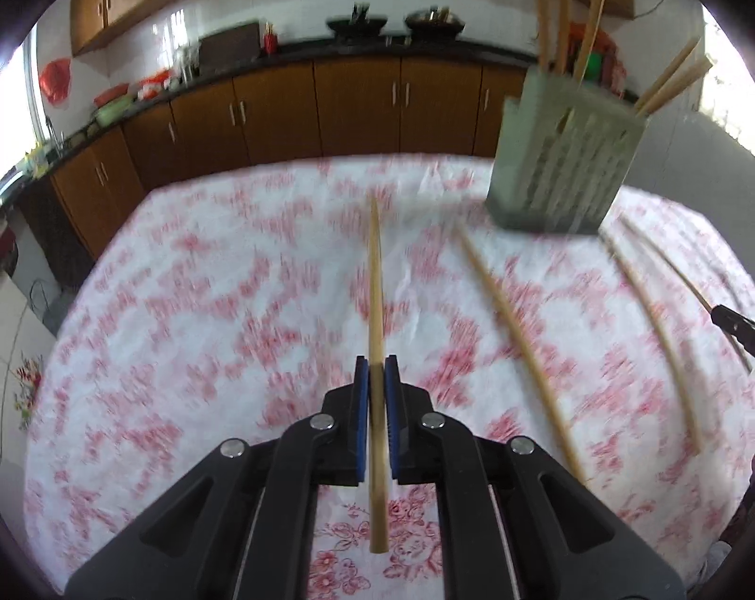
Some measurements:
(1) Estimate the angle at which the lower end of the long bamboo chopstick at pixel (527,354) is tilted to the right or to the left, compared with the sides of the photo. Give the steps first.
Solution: Ends: lower (581,487); upper (454,227)
Result: To the right by 26 degrees.
